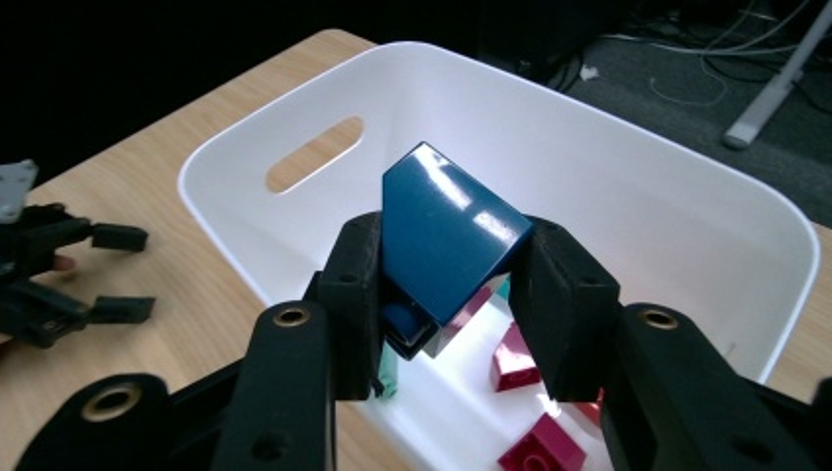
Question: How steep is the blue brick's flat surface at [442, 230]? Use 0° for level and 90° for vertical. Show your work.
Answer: Normal (right, down, forward): x=-0.17, y=-0.29, z=-0.94
Up: x=-0.10, y=-0.61, z=-0.78
Result: 21°

